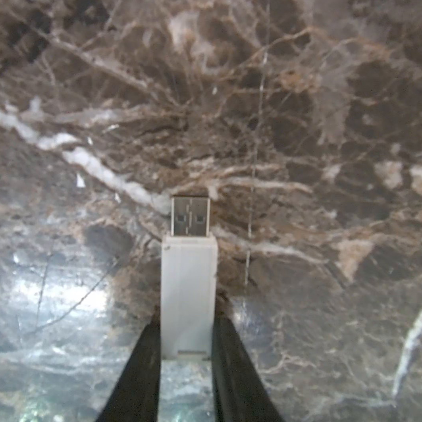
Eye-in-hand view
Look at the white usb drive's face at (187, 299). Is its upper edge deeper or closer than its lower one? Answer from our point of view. closer
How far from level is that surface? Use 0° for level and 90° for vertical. 3°
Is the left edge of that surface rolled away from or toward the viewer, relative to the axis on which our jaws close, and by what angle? 0°
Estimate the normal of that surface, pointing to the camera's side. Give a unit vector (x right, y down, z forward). (0.09, 0.25, -0.96)
